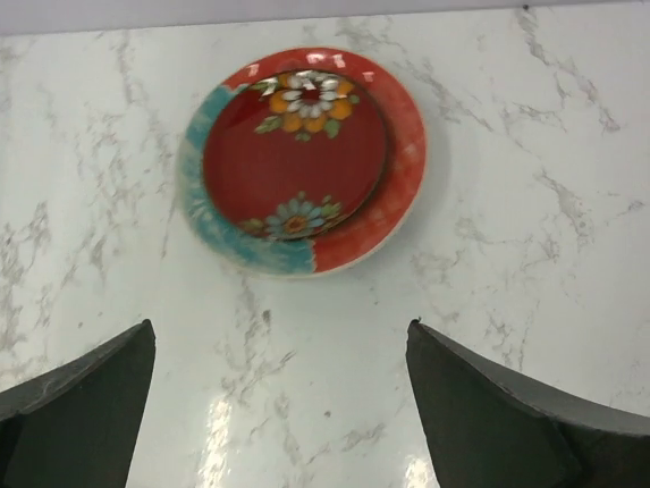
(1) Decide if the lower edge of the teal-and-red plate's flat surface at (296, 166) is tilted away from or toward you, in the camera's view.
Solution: Toward me.
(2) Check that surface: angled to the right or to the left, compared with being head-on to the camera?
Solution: To the left.
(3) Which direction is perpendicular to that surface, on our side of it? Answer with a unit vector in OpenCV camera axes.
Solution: x=-0.12, y=-0.31, z=-0.94
